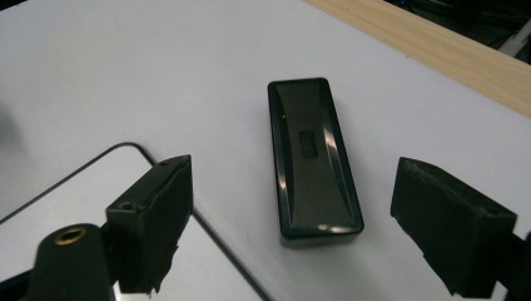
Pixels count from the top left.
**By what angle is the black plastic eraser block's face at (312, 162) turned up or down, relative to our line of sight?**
up by 27 degrees

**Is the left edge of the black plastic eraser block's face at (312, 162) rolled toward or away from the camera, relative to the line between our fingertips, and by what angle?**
away from the camera by 4 degrees

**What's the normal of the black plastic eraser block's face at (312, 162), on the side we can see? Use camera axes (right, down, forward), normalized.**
x=-0.06, y=-0.49, z=-0.87

